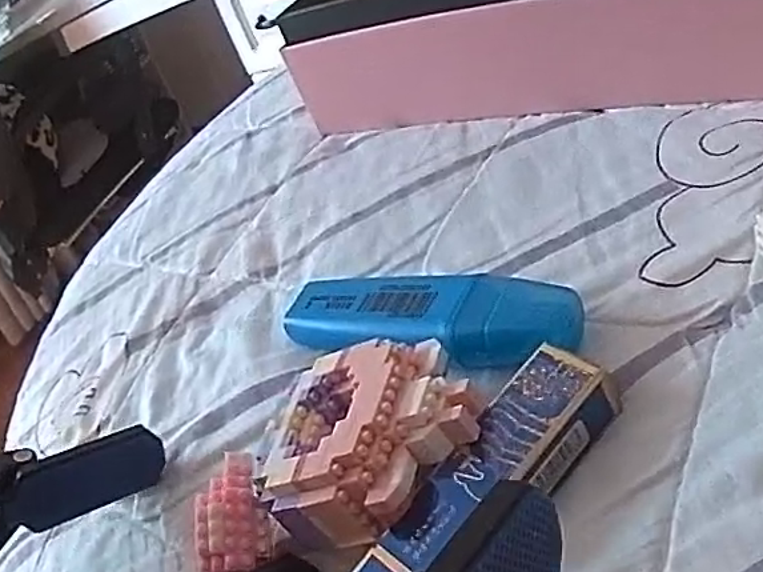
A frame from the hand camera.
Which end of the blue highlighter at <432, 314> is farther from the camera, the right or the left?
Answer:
left
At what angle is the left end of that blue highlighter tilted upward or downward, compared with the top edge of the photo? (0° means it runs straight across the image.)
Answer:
3° up
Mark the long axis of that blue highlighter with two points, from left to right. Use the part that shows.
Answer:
<283, 306> and <583, 321>
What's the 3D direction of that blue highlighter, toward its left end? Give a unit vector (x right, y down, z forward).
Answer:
x=-0.73, y=-0.02, z=0.69
